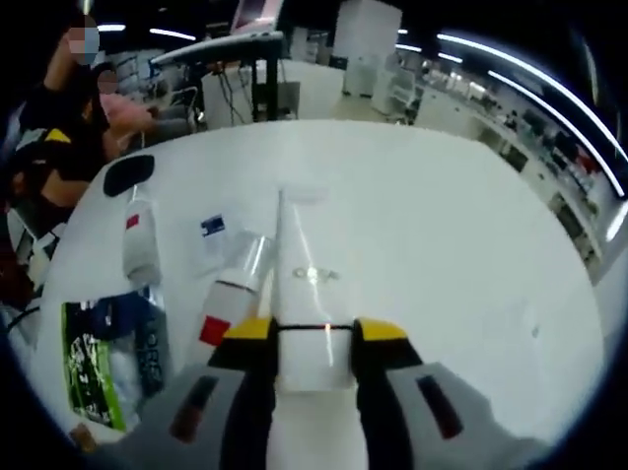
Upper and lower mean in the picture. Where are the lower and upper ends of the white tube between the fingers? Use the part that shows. [320, 390] and [301, 188]
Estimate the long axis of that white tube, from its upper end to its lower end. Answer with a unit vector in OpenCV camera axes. (0.09, 0.64, -0.76)
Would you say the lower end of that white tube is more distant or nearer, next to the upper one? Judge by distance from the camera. nearer
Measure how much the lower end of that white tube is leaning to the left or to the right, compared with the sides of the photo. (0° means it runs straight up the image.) 5 deg to the right
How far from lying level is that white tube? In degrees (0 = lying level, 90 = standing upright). 10 deg
